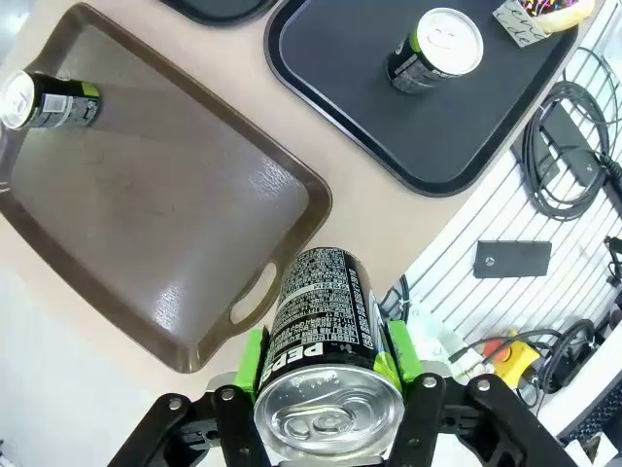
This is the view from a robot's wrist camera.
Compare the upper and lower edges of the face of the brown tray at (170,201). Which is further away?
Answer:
lower
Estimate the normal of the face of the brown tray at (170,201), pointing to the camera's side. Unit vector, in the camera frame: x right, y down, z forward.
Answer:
x=-0.01, y=0.26, z=-0.97
